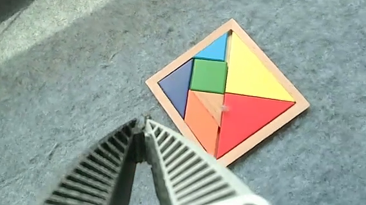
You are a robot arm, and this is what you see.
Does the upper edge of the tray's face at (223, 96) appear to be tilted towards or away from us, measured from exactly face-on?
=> Away
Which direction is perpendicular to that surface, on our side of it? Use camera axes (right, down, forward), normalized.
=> [-0.09, -0.18, -0.98]
